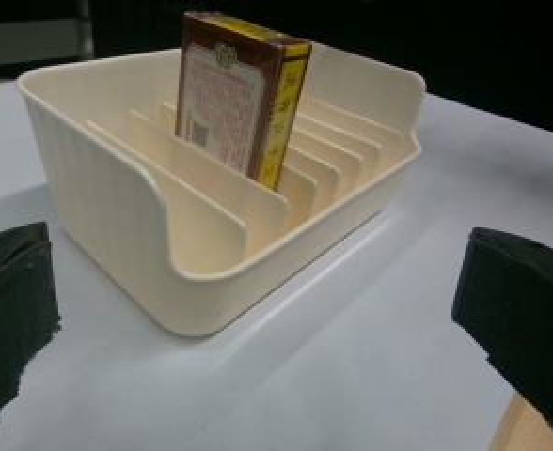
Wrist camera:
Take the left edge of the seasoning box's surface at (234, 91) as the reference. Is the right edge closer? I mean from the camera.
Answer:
yes
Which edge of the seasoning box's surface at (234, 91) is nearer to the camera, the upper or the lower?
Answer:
upper
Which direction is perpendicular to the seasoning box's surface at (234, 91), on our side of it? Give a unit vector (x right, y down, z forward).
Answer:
x=-0.59, y=0.34, z=-0.73
